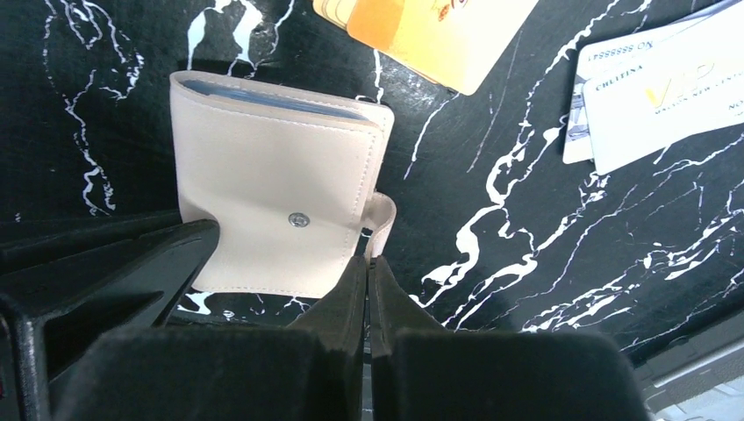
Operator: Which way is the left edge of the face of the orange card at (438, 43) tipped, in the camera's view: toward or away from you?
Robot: Toward.
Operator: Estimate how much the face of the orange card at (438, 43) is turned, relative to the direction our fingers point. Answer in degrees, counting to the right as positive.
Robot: 6
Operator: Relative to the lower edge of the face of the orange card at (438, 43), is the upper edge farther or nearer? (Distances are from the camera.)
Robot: Nearer.
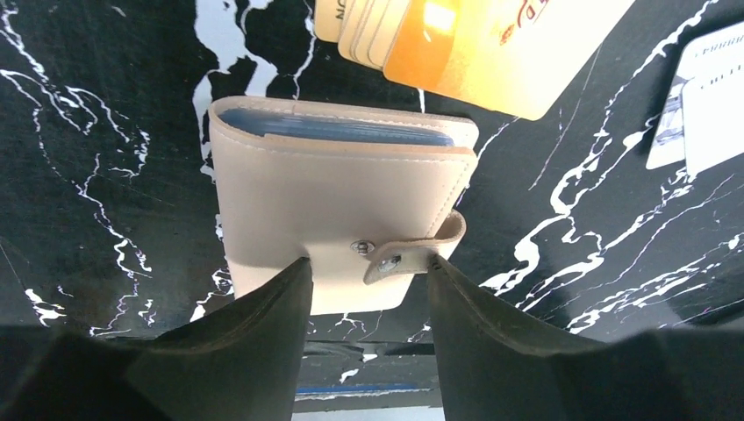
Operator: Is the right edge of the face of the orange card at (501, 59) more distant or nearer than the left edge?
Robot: More distant.
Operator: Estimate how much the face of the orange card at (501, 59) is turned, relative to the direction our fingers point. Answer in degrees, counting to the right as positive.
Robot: 7
